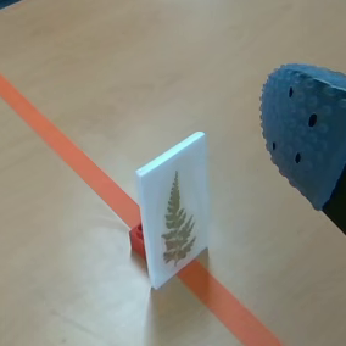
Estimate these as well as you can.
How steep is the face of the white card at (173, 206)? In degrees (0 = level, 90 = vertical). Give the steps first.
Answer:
Normal (right, down, forward): x=0.76, y=0.41, z=-0.51
Up: x=0.03, y=-0.66, z=-0.75
Result: 82 degrees
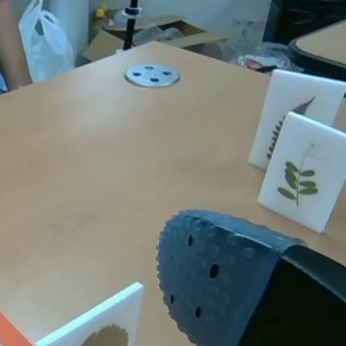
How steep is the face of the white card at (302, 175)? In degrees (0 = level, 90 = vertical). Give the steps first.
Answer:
Normal (right, down, forward): x=-0.58, y=0.31, z=-0.75
Up: x=0.16, y=-0.84, z=-0.53
Result: 87 degrees
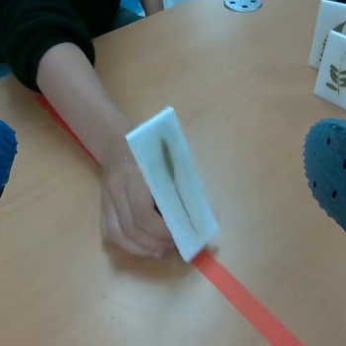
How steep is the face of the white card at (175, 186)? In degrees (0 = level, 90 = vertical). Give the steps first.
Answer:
Normal (right, down, forward): x=0.66, y=0.27, z=-0.70
Up: x=-0.01, y=-0.66, z=-0.75
Result: 70 degrees
